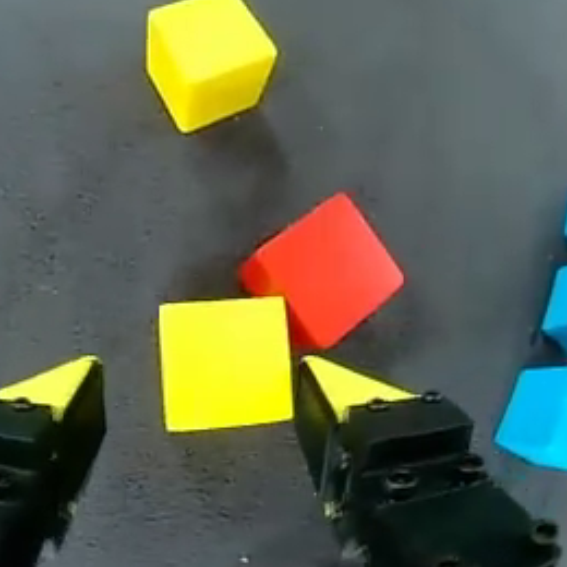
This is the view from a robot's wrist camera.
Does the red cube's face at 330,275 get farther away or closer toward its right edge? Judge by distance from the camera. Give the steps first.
Normal (right, down, forward): [0.22, -0.12, -0.97]
Result: farther away
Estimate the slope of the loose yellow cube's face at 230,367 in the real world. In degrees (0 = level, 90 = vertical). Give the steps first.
Normal (right, down, forward): [0.25, -0.16, -0.96]
Up: [0.25, -0.17, -0.95]
Result: 0 degrees
